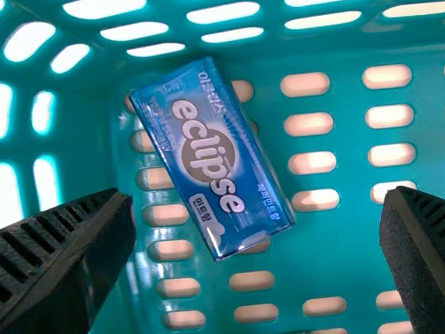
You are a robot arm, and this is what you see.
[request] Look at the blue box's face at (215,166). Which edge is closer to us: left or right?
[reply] the right edge
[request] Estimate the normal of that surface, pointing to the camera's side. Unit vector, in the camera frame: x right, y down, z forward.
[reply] x=-0.19, y=0.14, z=-0.97
